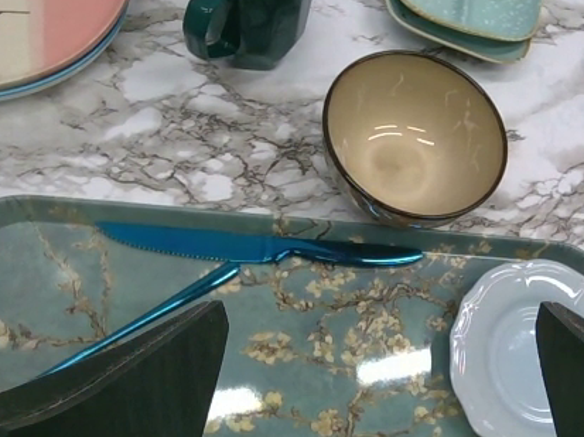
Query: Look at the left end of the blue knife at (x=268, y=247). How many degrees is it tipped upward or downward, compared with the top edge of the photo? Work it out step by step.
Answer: Ends: left (x=95, y=235); right (x=421, y=258)
Result: Upward by 4°
